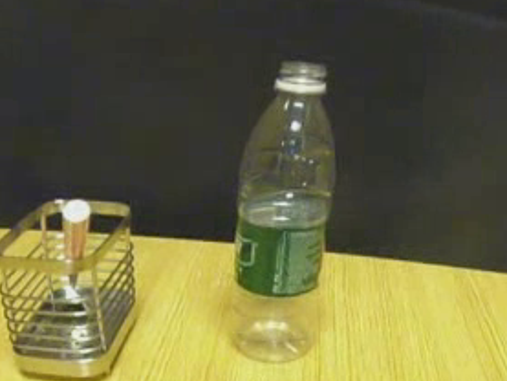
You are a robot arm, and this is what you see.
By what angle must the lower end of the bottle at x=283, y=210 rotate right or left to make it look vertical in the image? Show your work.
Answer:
Ends: lower x=275, y=360; upper x=299, y=61
Result: turn it right by 5°
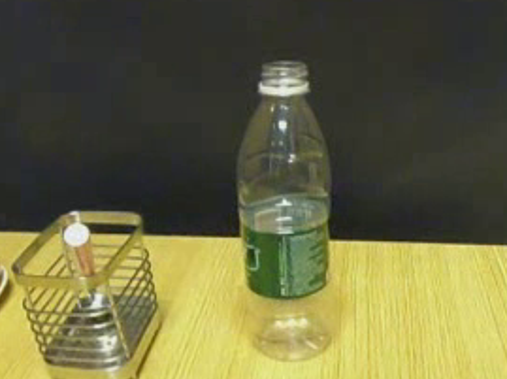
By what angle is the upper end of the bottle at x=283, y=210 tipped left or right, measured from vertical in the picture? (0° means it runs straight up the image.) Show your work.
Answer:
Ends: upper x=281, y=61; lower x=296, y=359
Result: left by 3°
